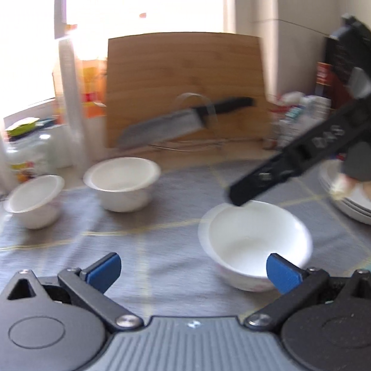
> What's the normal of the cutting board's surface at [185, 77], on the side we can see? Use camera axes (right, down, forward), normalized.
(0.11, 0.15, -0.98)
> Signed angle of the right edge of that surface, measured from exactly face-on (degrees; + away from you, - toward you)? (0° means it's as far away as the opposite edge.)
6
